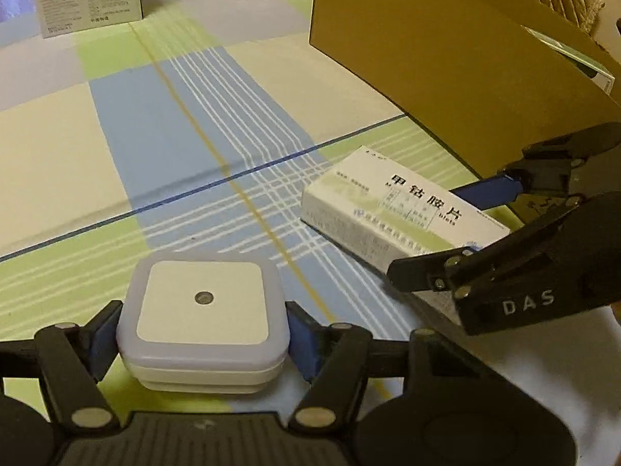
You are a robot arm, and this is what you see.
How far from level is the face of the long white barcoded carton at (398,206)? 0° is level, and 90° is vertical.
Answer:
10 deg
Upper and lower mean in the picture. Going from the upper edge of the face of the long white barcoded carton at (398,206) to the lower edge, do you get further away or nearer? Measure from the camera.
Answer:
nearer
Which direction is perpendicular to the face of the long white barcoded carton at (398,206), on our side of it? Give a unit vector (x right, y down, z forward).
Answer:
[0.06, -0.65, -0.76]
